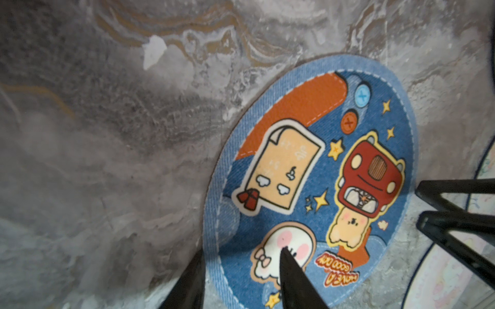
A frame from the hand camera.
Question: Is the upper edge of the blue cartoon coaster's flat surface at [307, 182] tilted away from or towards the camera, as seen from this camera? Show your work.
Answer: Normal (right, down, forward): [0.36, 0.23, -0.91]
Result: towards the camera

